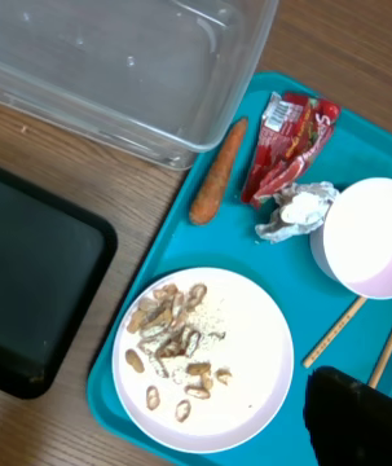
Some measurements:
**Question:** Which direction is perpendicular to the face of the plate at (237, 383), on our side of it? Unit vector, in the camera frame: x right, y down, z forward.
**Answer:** x=0.26, y=0.01, z=-0.97

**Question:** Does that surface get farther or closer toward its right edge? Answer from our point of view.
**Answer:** Farther.

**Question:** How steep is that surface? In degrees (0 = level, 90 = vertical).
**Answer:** 3°.

